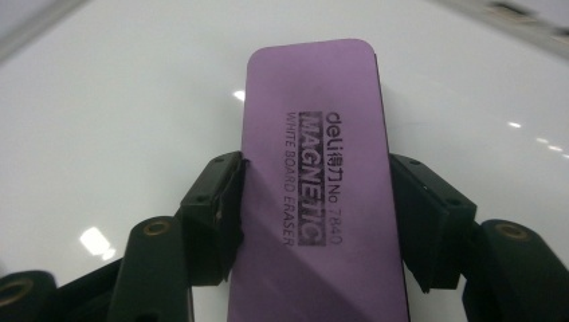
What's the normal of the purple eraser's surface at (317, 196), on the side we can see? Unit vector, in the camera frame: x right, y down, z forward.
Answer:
[-0.14, -0.32, -0.94]
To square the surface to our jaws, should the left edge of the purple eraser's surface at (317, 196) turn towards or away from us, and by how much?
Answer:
Turn it towards us by 9°.
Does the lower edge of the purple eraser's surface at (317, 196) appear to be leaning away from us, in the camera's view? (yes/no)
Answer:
No.
